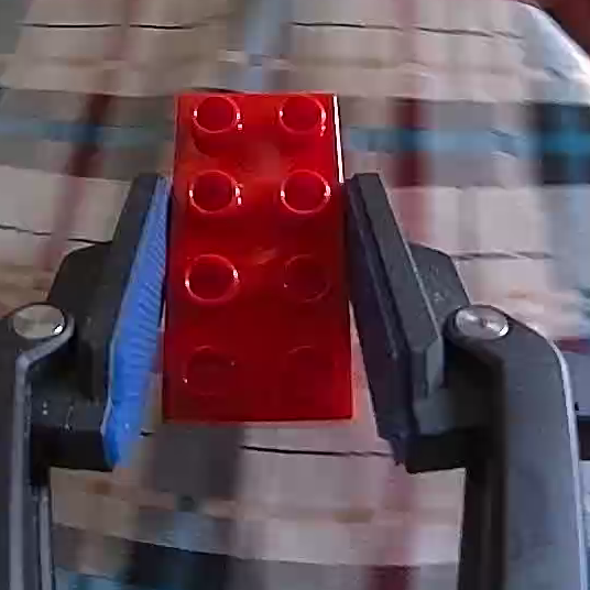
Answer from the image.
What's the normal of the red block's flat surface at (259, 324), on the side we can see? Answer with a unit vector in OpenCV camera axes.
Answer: (-0.01, -0.02, -1.00)
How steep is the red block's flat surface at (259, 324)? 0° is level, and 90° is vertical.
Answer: 18°
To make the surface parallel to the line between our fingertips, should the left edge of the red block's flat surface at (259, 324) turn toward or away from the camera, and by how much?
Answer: Turn it 4° toward the camera
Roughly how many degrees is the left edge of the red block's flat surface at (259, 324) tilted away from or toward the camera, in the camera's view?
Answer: 4° away from the camera
